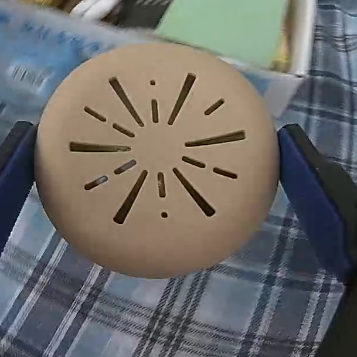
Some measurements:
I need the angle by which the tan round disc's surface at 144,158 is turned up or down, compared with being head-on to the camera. 16 degrees up
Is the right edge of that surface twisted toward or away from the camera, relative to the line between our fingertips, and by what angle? 2 degrees toward the camera
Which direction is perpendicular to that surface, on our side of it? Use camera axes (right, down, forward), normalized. x=0.03, y=-0.22, z=-0.97
